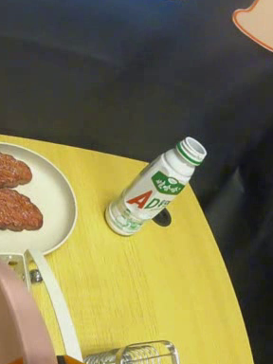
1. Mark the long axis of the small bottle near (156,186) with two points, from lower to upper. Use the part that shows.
(113,231) and (198,141)
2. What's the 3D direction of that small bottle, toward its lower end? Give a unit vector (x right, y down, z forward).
x=-0.56, y=0.71, z=0.43
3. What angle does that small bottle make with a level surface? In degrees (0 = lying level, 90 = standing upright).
83°
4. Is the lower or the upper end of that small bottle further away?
lower
